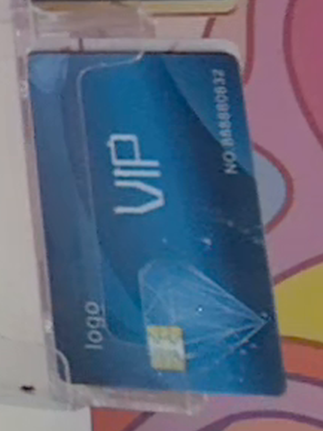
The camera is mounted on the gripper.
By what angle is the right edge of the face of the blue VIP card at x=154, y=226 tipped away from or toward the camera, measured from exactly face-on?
20° away from the camera

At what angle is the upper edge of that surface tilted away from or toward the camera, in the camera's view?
2° away from the camera

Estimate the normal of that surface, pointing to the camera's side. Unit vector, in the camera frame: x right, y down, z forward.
x=0.34, y=-0.05, z=-0.94

